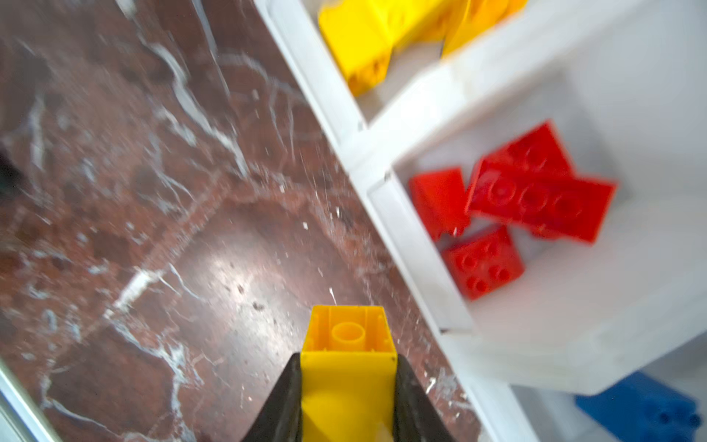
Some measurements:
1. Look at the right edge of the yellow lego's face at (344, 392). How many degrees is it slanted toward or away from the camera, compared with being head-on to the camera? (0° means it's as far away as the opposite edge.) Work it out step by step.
Normal (right, down, forward): (0.00, 0.11, -0.99)
Result: 2 degrees toward
